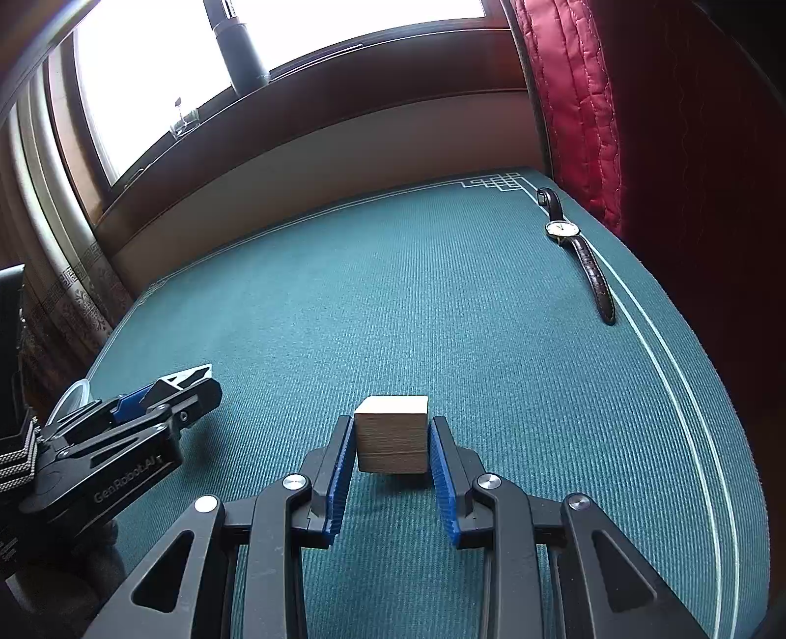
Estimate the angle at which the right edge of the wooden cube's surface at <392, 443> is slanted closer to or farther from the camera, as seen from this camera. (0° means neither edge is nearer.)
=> Closer by 7 degrees
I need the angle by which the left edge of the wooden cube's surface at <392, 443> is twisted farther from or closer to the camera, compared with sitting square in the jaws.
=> Farther by 6 degrees
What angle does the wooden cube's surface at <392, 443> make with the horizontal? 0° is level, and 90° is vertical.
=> 51 degrees
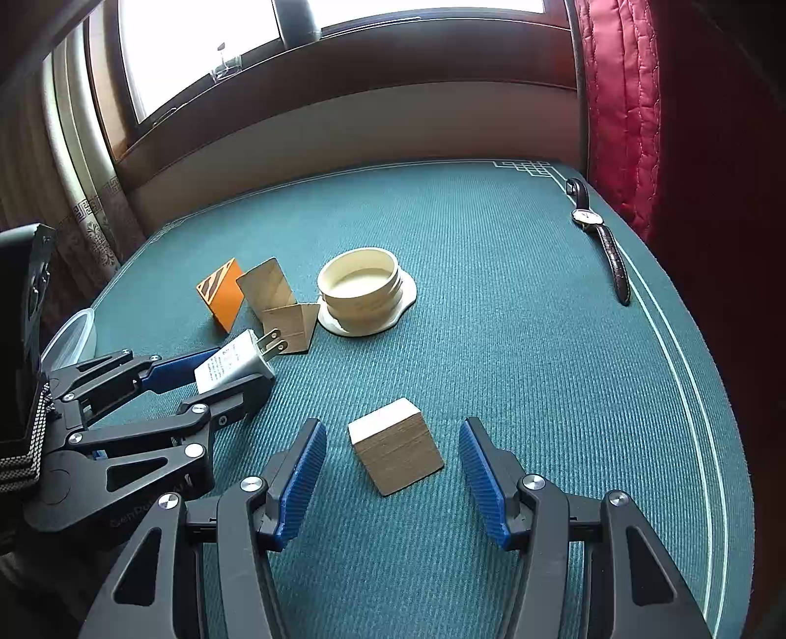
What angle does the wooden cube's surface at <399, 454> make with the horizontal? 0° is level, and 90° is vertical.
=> 49 degrees
